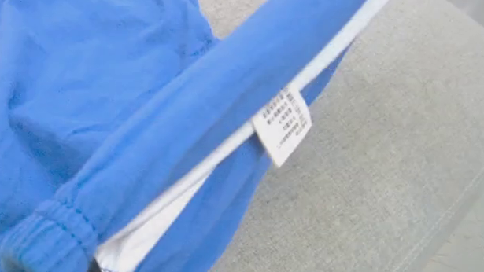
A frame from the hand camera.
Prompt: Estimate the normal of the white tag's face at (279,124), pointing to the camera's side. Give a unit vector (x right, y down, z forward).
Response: (0.78, -0.03, -0.62)

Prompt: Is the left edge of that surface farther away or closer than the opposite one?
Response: Closer.

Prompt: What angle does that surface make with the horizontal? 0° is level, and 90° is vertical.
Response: 38 degrees.

